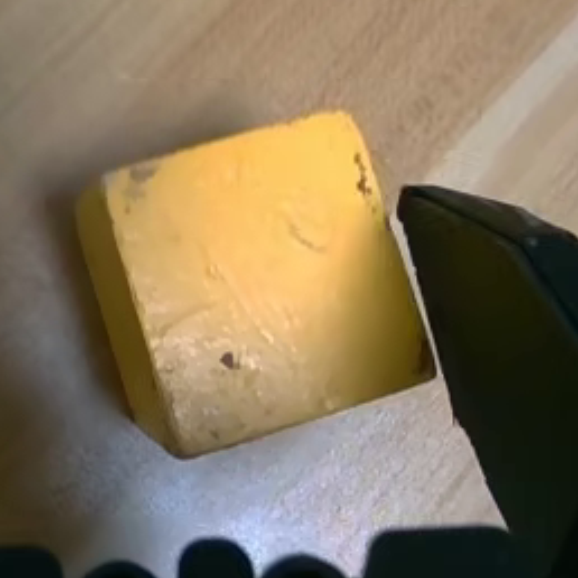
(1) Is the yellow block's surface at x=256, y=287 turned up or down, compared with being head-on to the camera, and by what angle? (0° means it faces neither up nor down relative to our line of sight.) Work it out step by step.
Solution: Normal (right, down, forward): x=0.32, y=-0.04, z=-0.95
Result: 2° up
